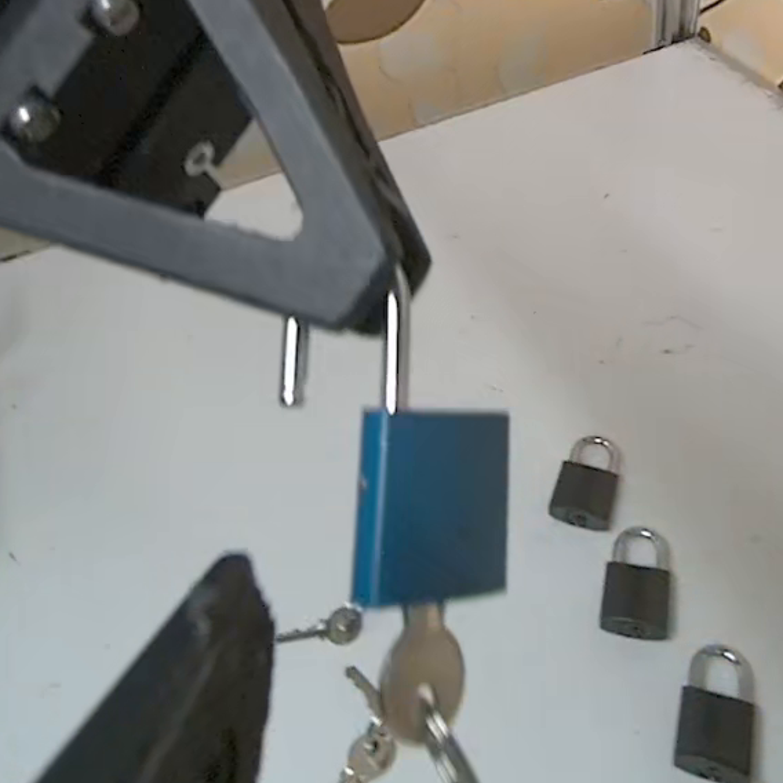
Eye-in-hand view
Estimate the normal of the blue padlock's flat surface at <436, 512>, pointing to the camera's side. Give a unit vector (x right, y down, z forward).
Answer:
[0.42, 0.07, -0.91]
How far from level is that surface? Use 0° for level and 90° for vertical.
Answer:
56 degrees
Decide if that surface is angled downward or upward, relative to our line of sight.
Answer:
down
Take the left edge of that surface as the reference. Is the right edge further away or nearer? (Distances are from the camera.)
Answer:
further away
